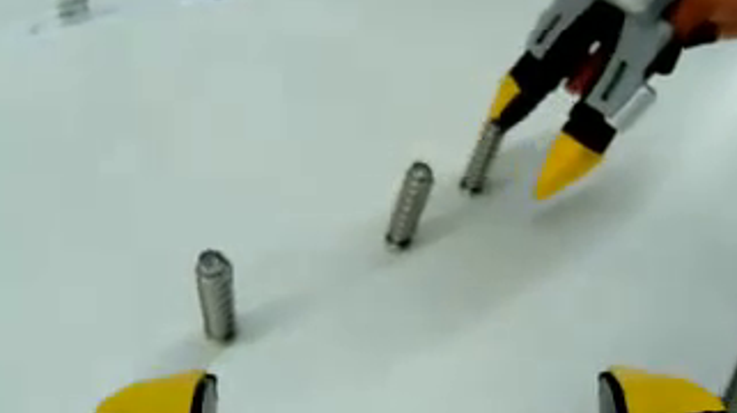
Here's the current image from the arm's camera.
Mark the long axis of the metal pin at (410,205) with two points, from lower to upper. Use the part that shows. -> (395,247) and (424,162)
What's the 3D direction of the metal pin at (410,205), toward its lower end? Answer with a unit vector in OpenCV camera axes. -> x=-0.19, y=0.71, z=0.67
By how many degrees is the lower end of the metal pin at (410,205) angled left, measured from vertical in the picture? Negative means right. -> 19
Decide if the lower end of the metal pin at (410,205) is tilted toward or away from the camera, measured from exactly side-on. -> away
